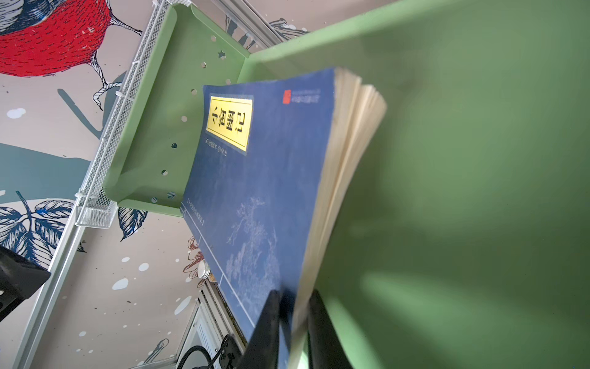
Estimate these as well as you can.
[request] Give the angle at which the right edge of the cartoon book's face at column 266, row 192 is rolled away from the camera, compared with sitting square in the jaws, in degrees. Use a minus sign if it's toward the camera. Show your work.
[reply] Normal (right, down, forward): [-0.77, -0.12, -0.62]
Line between the fingertips: [1.00, 0.00, 0.01]
Result: -51
